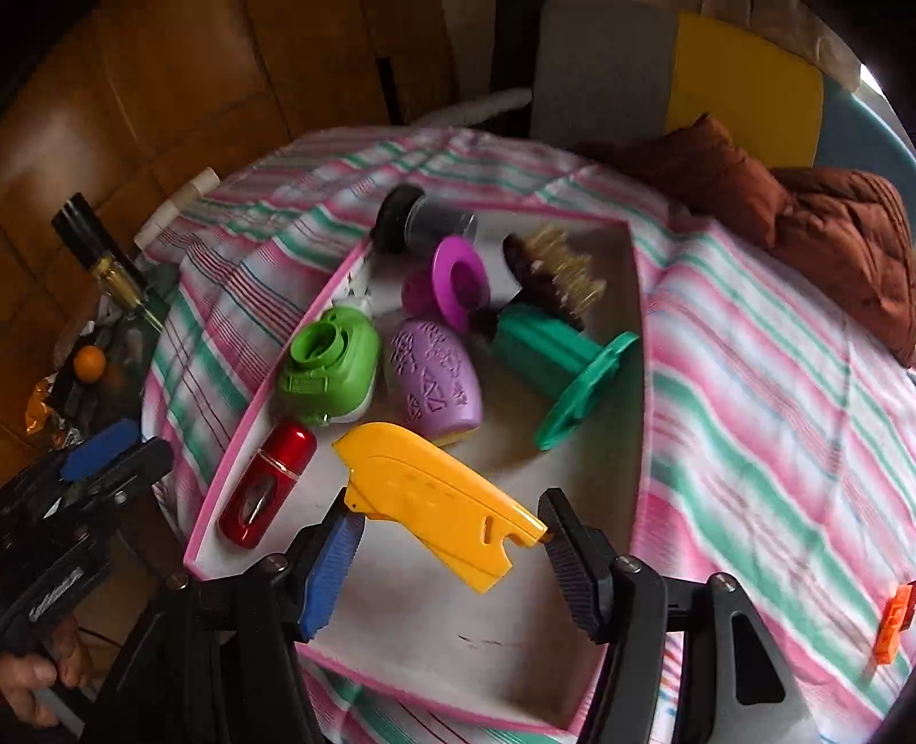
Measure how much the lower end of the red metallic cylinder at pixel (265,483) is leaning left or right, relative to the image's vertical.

Left by 28°.

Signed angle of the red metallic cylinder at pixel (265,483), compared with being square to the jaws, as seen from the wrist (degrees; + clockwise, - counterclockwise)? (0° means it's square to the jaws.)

31

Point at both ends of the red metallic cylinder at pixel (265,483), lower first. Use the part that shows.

(235,545) and (299,423)

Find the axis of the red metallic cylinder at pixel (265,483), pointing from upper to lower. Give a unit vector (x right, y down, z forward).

x=-0.41, y=0.80, z=-0.43

